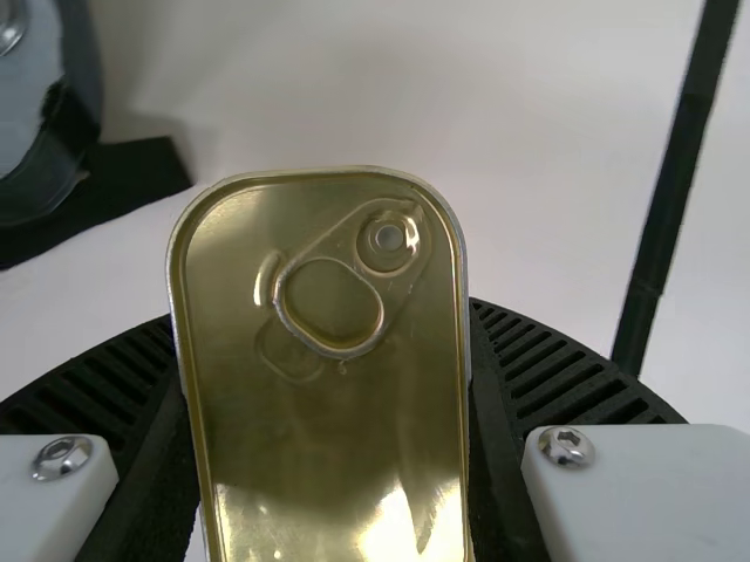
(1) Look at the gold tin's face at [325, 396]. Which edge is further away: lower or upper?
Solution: lower
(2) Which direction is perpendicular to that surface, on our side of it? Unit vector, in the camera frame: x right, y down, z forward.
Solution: x=0.04, y=0.08, z=-1.00
